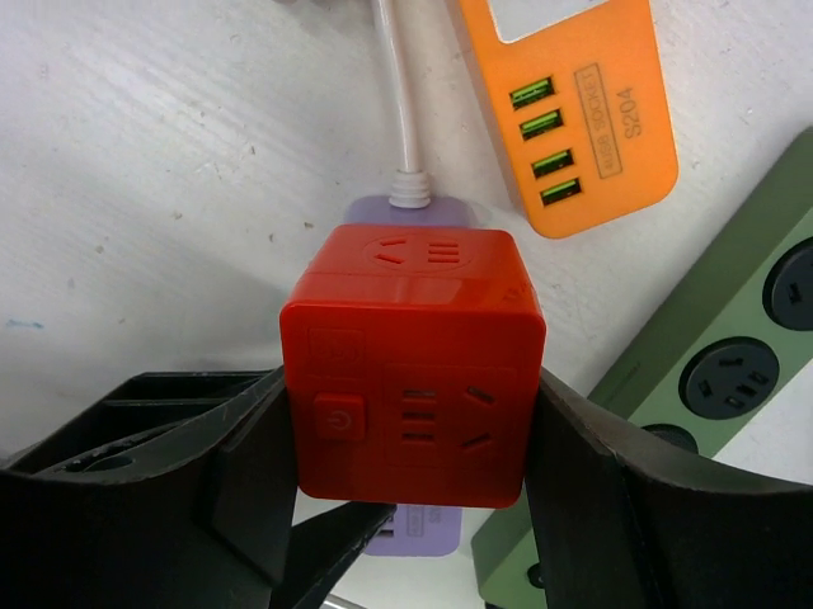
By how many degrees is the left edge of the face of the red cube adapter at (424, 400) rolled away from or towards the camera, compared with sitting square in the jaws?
away by 3 deg
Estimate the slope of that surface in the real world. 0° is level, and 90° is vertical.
4 deg
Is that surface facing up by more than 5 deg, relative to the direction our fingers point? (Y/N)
Y
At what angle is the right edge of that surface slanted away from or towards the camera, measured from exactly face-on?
towards by 3 deg
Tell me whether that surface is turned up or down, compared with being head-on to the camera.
down
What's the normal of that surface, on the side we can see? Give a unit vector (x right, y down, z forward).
x=-0.07, y=0.41, z=-0.91
